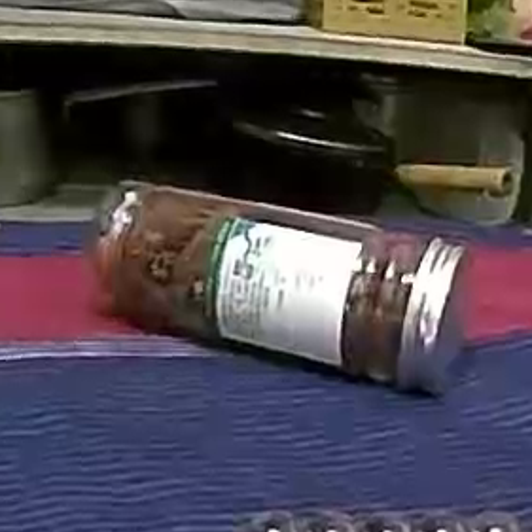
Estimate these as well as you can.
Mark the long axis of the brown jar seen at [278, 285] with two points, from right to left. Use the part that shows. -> [464, 327] and [90, 245]
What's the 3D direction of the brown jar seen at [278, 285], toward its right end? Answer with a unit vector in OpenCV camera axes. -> x=0.91, y=0.18, z=-0.36
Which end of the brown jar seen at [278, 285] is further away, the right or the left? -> The left end.
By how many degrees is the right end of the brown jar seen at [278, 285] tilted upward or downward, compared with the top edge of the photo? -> Downward by 12 deg.
